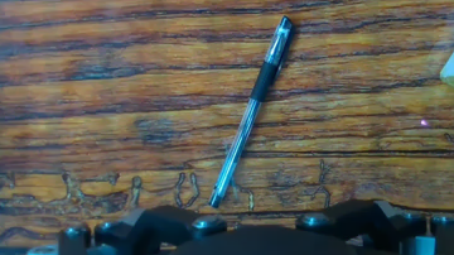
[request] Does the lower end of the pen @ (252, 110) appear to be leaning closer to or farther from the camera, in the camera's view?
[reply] farther
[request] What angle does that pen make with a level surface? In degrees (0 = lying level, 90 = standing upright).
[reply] 3 degrees
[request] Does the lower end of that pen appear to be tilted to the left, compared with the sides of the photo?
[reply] yes
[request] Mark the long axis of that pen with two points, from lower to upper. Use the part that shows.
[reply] (212, 206) and (290, 19)
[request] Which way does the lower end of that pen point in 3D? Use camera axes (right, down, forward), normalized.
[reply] (-0.37, 0.91, 0.19)
